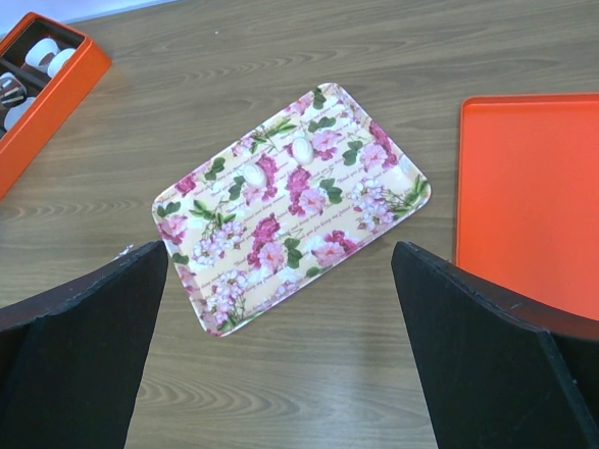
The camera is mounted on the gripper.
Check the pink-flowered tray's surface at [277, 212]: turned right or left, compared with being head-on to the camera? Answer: left
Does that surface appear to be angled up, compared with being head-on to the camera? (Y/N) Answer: Y
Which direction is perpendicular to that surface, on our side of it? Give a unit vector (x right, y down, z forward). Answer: [-0.24, -0.34, -0.91]
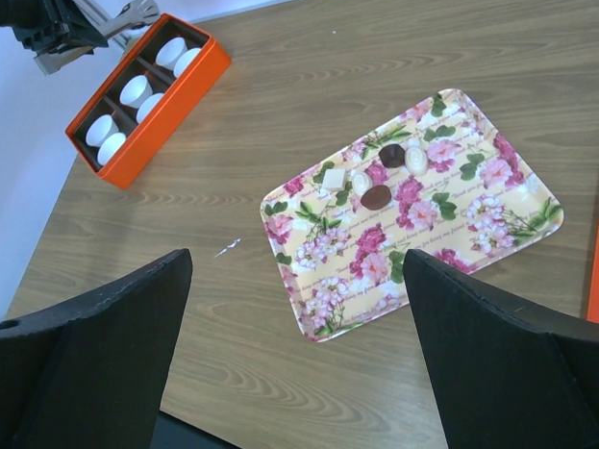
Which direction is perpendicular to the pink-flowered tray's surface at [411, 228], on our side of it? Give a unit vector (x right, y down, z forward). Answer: [-0.42, -0.34, -0.84]
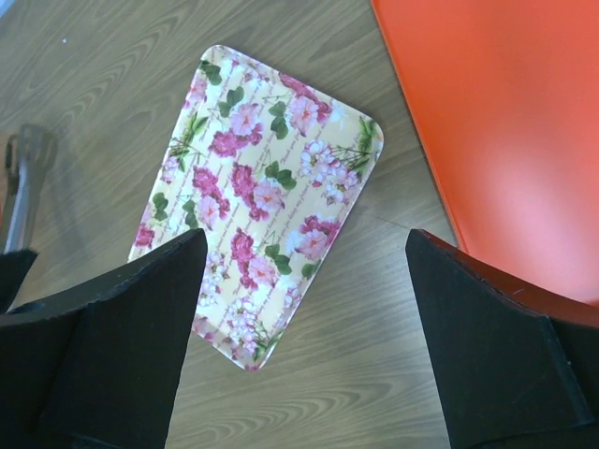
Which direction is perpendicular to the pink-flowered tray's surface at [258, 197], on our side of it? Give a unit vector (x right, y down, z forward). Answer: [-0.38, 0.11, -0.92]
